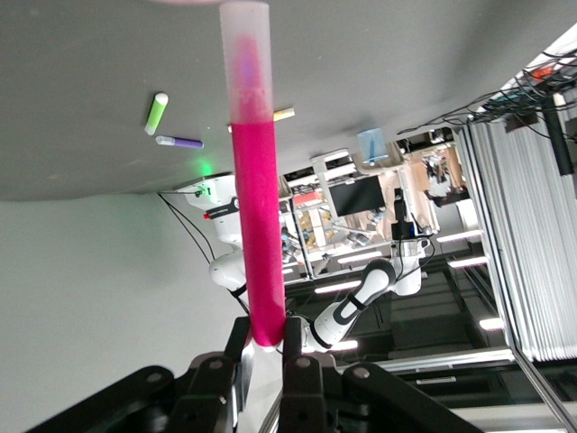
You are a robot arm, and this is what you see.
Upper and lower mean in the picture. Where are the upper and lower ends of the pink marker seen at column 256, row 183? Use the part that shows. column 241, row 1 and column 270, row 348
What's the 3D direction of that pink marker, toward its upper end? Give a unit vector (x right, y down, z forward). (-0.04, -0.91, -0.41)
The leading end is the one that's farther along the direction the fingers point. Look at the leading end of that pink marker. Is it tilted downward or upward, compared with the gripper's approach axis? down
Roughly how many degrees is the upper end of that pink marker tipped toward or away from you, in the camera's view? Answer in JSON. {"direction": "toward", "degrees": 23}
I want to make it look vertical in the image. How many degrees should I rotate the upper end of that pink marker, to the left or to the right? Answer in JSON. {"turn": "right", "degrees": 5}
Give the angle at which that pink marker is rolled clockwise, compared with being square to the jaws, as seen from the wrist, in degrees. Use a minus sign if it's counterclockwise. -1
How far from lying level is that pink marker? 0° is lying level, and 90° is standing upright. 64°
